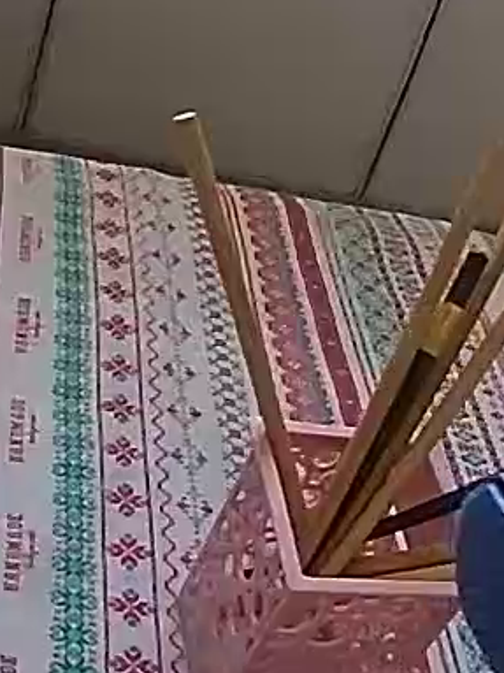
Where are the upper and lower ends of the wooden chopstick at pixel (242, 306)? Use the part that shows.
(185, 112) and (295, 501)
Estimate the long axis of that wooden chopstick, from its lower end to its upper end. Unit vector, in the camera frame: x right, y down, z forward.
x=-0.25, y=-0.90, z=-0.36
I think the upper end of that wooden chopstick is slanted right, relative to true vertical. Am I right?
No.
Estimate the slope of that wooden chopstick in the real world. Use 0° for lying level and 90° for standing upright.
53°.
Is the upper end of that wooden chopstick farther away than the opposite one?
No.
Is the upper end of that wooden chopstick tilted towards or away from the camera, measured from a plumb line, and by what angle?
Away by 10°.
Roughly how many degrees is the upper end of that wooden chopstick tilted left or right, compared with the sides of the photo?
Left by 16°.
